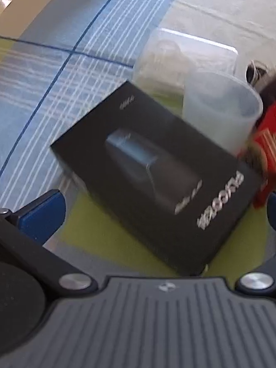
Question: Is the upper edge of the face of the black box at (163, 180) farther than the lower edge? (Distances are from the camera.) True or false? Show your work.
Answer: Normal (right, down, forward): (-0.06, -0.35, -0.93)
Result: true

